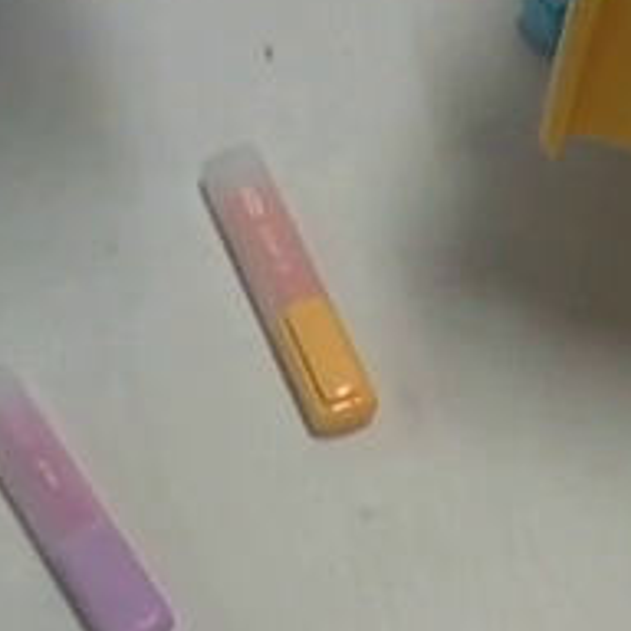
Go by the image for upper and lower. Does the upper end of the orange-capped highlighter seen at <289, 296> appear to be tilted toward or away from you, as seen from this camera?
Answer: Away.
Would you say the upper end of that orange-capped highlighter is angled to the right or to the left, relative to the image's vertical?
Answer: Left.
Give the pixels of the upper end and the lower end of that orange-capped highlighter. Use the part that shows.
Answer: <221, 152> and <353, 430>
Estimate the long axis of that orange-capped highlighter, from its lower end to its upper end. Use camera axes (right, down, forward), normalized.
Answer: [-0.37, -0.73, 0.57]
